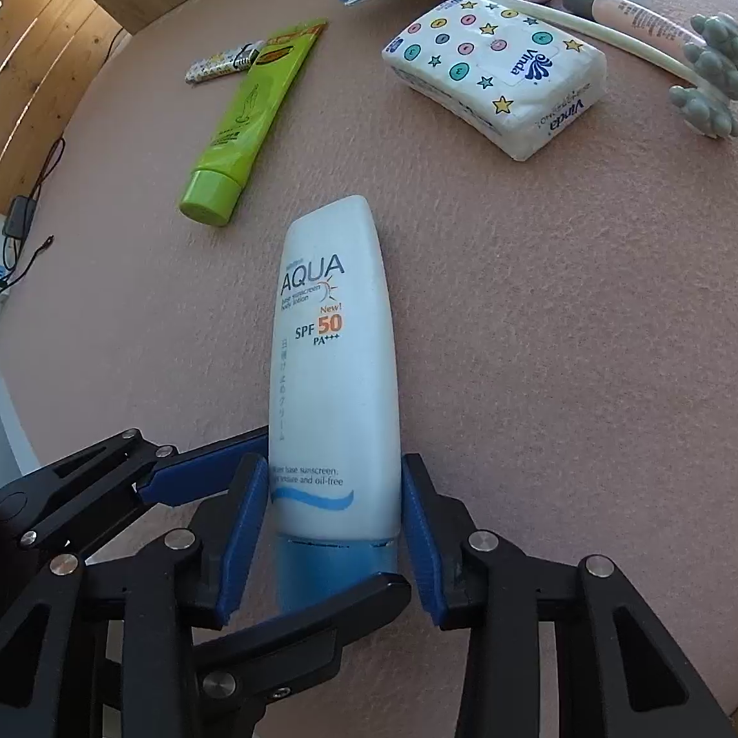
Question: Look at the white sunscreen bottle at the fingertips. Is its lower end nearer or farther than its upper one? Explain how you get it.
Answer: Ends: lower x=339, y=611; upper x=328, y=195
Axis, upper to lower (right, down, forward): (0.05, 0.97, -0.23)
Result: Nearer

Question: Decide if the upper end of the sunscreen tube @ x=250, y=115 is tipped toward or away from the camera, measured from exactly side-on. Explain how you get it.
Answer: Ends: upper x=308, y=14; lower x=201, y=222
Axis, lower to upper (right, down, forward): (0.25, -0.96, 0.12)
Result: Away

